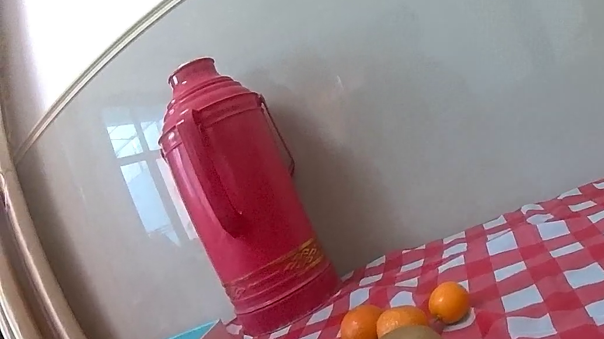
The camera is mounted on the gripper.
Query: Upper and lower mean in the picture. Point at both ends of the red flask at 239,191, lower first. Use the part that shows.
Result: 294,320 and 196,58
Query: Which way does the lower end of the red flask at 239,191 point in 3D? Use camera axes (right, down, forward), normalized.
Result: (0.36, 0.93, -0.02)
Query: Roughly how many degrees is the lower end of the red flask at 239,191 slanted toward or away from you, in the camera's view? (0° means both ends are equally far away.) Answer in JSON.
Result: {"direction": "toward", "degrees": 2}
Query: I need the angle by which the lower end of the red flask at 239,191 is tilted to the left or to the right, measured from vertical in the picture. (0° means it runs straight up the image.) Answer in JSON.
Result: {"direction": "right", "degrees": 21}
